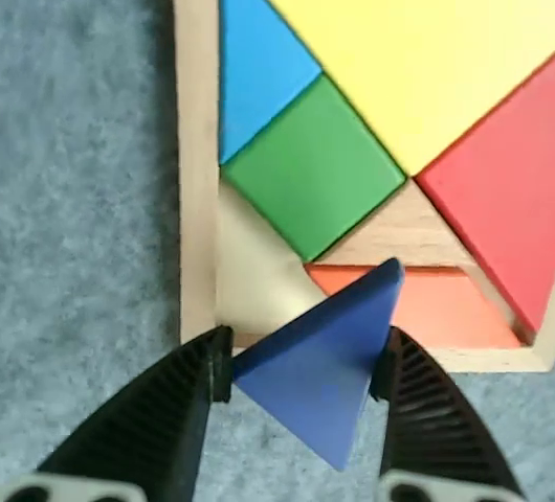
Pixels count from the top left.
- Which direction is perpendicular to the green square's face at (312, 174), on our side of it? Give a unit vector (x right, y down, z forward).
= (0.13, 0.32, -0.94)
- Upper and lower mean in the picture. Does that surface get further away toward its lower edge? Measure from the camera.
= yes
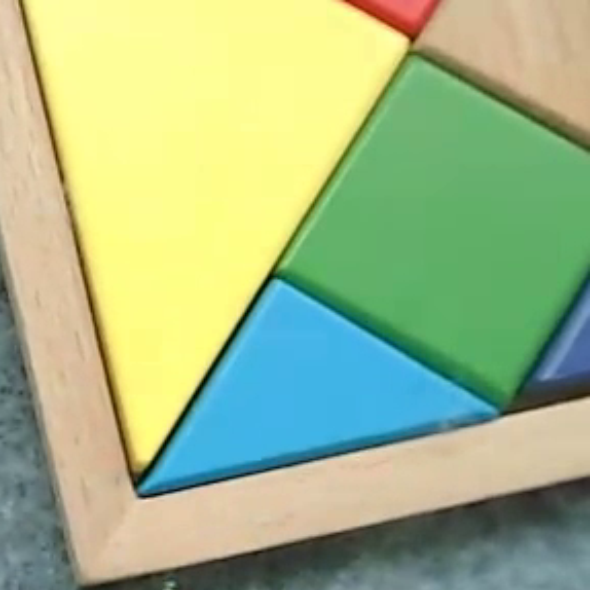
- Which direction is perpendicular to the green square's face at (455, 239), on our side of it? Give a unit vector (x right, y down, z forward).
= (0.27, -0.25, -0.93)
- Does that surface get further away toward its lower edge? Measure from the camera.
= no
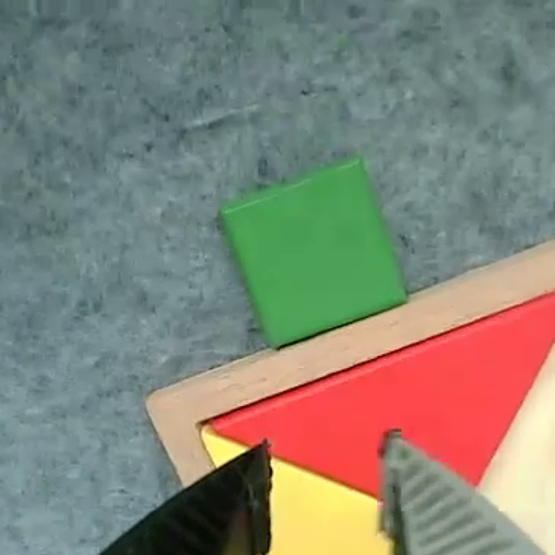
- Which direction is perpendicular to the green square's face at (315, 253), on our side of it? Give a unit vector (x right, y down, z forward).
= (-0.10, 0.11, -0.99)
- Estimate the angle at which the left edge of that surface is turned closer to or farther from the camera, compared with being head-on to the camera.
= farther from the camera by 3 degrees
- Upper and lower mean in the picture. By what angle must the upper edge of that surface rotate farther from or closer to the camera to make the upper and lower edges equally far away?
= turn it farther from the camera by 4 degrees
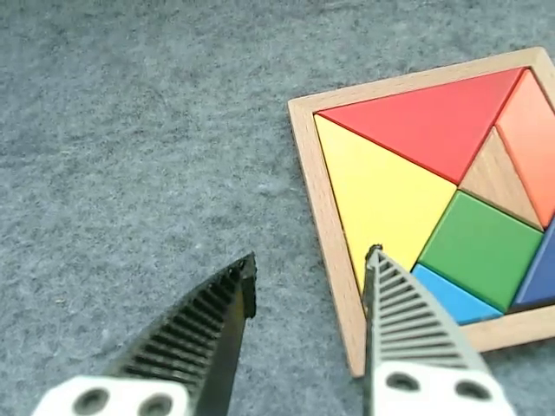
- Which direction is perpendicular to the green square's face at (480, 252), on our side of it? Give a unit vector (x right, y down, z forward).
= (-0.12, -0.35, -0.93)
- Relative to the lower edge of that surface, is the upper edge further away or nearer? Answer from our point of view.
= further away
